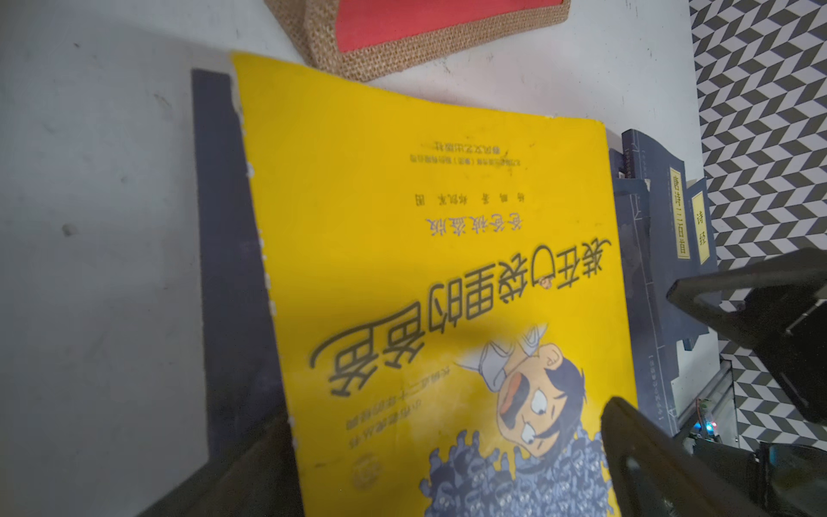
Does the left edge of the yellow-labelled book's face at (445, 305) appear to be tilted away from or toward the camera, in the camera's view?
toward
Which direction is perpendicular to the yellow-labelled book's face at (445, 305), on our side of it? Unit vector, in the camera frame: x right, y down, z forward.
(0.43, -0.09, -0.90)
